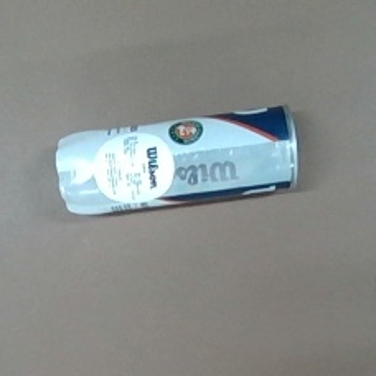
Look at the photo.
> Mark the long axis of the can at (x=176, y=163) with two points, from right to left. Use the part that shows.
(x=296, y=141) and (x=59, y=185)
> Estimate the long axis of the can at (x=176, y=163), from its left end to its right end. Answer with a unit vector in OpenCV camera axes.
[0.98, -0.17, 0.01]
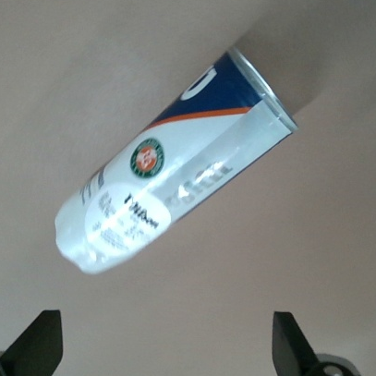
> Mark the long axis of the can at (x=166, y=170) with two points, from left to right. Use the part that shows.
(x=65, y=257) and (x=267, y=83)
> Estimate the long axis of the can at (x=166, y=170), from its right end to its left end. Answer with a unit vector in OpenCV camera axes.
[-0.73, 0.60, 0.33]
